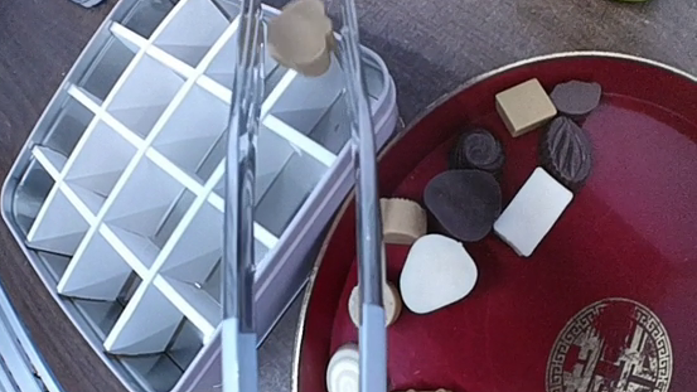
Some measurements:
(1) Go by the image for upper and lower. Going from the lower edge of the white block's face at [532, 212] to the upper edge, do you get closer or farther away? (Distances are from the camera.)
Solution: Farther away
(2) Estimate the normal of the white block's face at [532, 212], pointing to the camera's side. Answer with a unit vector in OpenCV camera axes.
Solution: (-0.18, -0.22, -0.96)
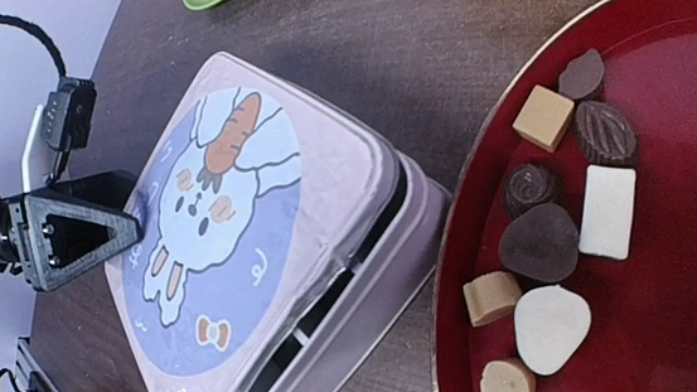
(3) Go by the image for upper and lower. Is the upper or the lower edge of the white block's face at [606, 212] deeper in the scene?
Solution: The upper edge
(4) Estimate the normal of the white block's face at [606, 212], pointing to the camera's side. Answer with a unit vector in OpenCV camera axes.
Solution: (-0.52, -0.26, -0.81)
